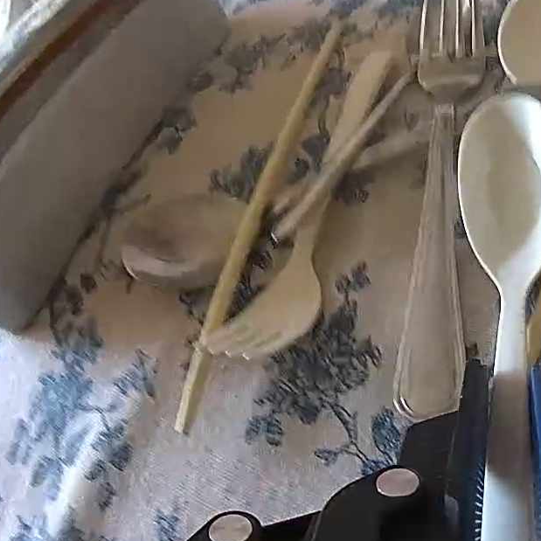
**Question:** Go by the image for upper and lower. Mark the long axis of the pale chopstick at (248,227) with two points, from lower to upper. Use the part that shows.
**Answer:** (182,432) and (340,30)

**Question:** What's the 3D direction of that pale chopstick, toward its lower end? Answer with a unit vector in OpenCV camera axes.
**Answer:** x=-0.30, y=0.85, z=-0.42

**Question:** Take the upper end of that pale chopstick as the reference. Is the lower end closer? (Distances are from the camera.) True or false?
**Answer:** true

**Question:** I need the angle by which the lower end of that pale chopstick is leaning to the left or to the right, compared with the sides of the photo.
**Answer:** left by 22 degrees

